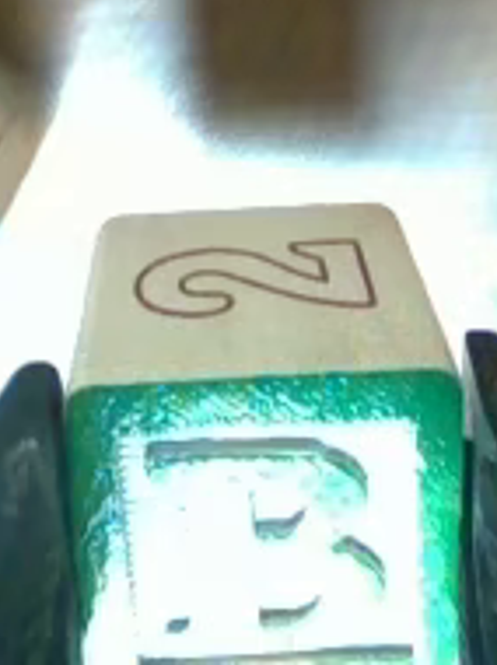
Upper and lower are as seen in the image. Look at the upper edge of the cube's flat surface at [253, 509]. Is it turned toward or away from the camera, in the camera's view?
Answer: Toward.
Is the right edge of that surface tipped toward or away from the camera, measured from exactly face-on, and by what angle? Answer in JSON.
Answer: {"direction": "away", "degrees": 2}
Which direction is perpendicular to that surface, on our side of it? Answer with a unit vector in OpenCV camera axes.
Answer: (0.03, 0.40, -0.91)
